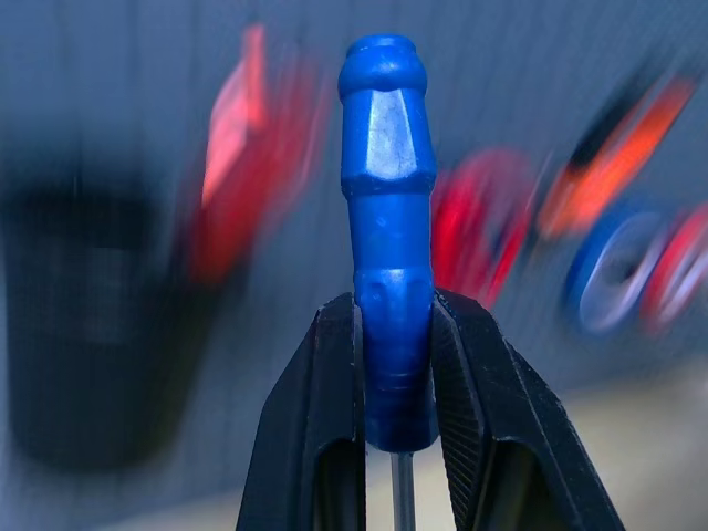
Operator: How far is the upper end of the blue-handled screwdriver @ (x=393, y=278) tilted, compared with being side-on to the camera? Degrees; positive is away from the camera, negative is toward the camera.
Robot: -5
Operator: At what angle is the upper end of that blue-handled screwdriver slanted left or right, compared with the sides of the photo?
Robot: left by 3 deg
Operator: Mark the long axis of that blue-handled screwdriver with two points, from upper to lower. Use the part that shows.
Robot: (x=379, y=35) and (x=406, y=529)
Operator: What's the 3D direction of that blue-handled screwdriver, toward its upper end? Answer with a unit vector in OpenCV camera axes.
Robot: [-0.06, -1.00, -0.04]
